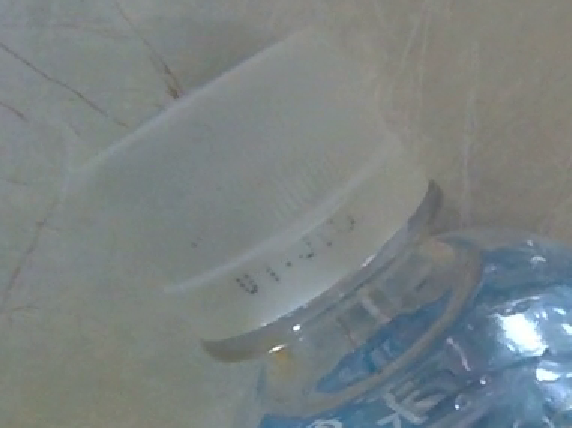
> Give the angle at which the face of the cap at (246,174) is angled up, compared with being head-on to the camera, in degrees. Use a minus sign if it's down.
-5
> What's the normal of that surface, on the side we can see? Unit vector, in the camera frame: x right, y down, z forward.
[0.12, 0.15, -0.98]
